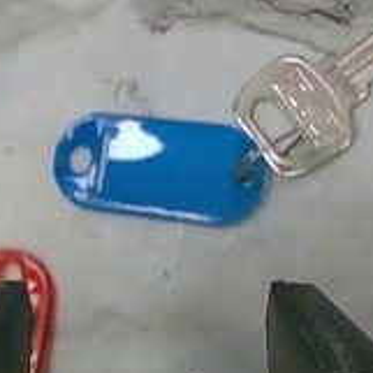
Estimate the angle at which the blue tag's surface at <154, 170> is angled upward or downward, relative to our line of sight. up by 7 degrees
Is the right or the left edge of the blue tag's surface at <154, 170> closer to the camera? right
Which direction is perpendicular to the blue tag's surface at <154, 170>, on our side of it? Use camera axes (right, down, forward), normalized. (-0.32, -0.09, -0.94)
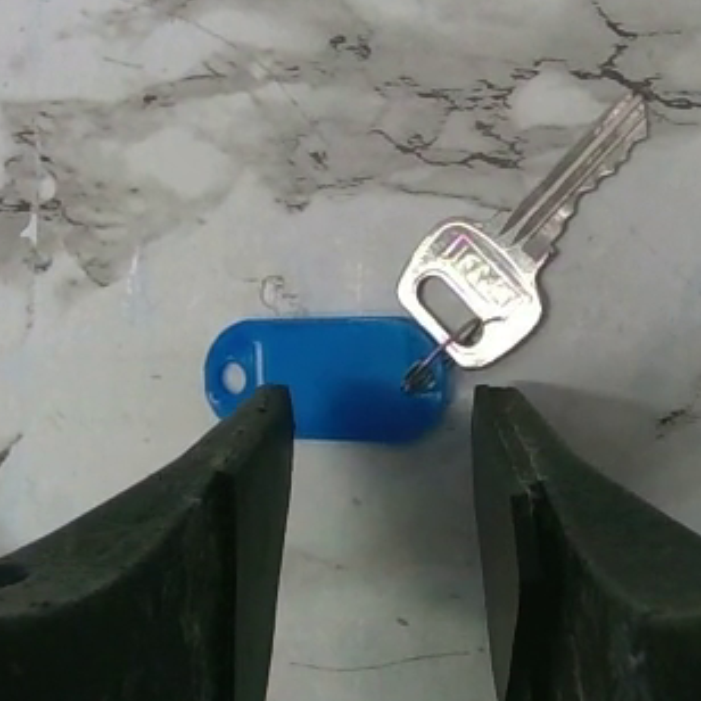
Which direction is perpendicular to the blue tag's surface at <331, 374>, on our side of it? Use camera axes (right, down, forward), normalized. (-0.44, 0.11, -0.89)
